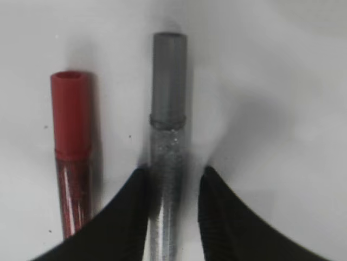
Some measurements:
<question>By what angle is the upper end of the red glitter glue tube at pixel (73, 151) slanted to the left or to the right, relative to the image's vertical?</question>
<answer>left by 2 degrees</answer>
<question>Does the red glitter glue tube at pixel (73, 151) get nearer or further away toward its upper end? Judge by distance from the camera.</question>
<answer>nearer</answer>
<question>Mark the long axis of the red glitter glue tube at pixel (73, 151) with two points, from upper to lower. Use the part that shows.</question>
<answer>(71, 71) and (75, 236)</answer>
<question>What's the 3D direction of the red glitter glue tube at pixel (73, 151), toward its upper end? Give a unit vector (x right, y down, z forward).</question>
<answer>x=0.11, y=-0.92, z=-0.39</answer>
